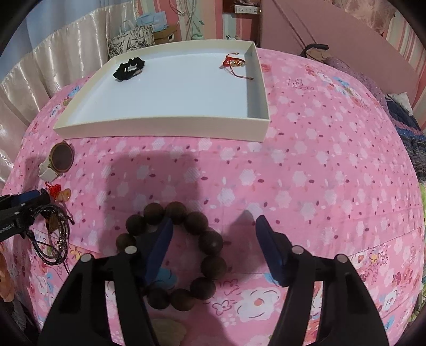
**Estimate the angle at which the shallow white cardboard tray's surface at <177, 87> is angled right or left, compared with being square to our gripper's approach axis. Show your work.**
Normal (right, down, forward): [-0.05, -0.43, -0.90]
Fingers: [0.00, -0.24, 0.97]
Result: left by 4°

